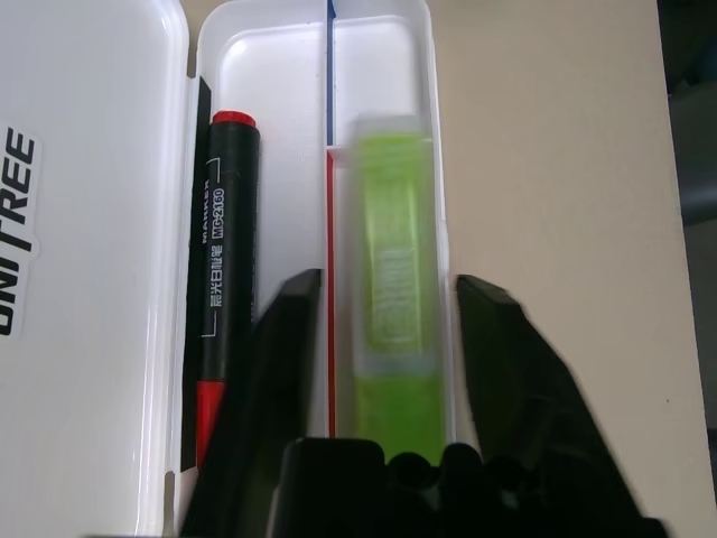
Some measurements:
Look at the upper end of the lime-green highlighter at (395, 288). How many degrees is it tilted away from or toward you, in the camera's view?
13° away from me
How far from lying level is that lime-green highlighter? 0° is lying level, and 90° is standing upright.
3°
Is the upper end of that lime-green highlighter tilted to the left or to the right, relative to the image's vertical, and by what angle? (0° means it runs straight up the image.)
2° to the left
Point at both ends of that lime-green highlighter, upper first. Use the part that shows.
(390, 119) and (400, 463)
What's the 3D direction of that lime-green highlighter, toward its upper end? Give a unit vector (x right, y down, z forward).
x=-0.01, y=-0.97, z=0.23
